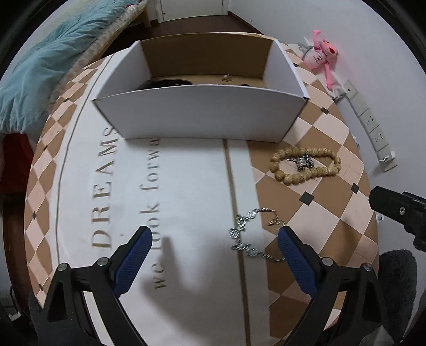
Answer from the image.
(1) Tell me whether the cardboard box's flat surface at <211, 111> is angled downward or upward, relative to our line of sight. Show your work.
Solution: Normal (right, down, forward): x=-0.05, y=0.94, z=-0.34
Result: down
